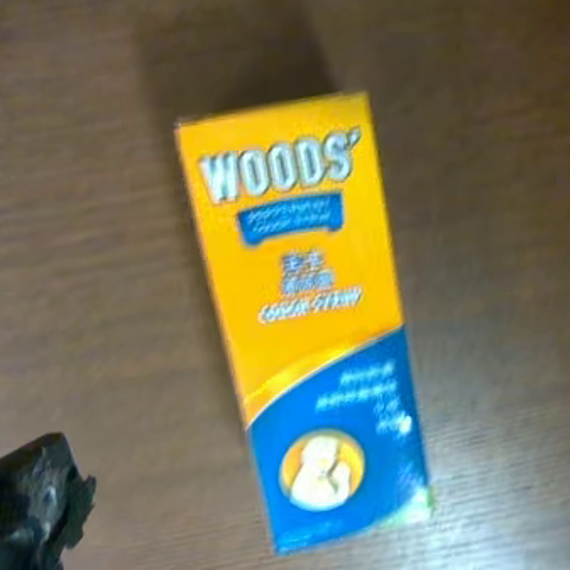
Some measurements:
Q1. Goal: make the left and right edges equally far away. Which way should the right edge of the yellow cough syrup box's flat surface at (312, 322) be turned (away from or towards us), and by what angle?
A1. turn it 4 deg towards us

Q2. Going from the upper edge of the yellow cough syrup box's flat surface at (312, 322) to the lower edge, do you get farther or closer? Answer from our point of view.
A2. farther

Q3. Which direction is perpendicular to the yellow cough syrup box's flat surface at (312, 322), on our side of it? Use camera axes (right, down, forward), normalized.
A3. (0.02, 0.21, -0.98)

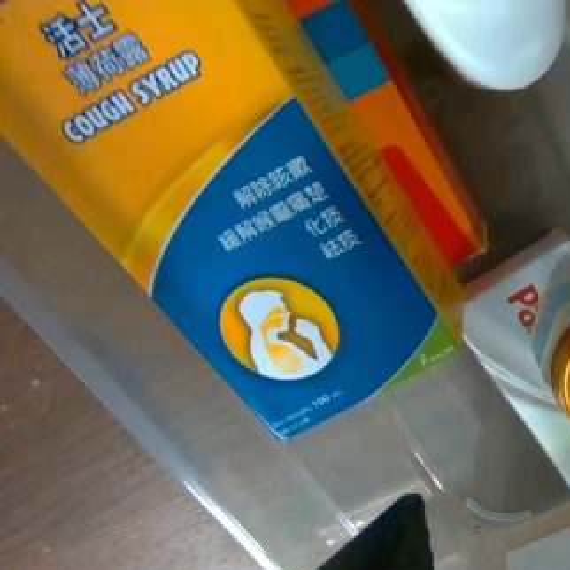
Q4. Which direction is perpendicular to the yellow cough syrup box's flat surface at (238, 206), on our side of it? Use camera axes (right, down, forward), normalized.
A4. (-0.25, 0.35, -0.90)

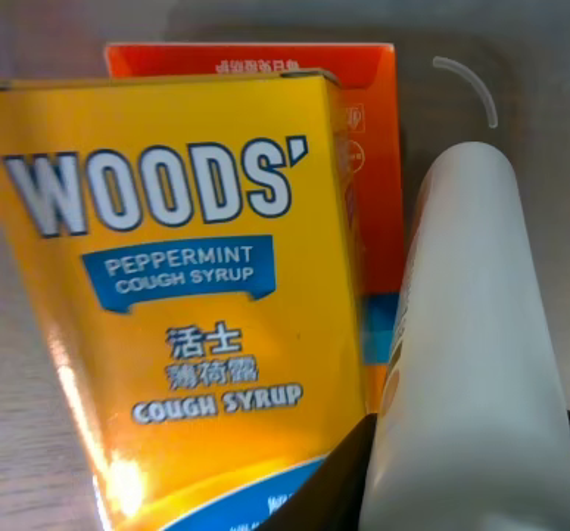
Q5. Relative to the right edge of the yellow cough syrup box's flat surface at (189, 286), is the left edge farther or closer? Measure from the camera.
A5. farther

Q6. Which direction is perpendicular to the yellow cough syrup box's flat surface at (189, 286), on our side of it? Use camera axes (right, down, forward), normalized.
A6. (-0.18, 0.28, -0.94)

